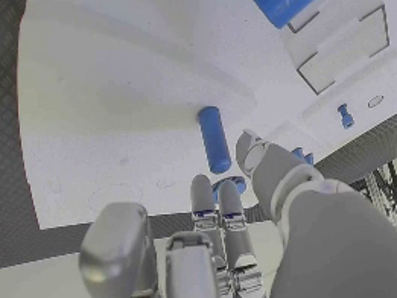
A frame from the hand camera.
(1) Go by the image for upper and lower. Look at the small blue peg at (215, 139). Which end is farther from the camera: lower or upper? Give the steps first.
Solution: Ends: lower (223, 172); upper (206, 106)
Axis, upper to lower (right, down, forward): [0.23, 0.79, -0.56]
Result: the upper end
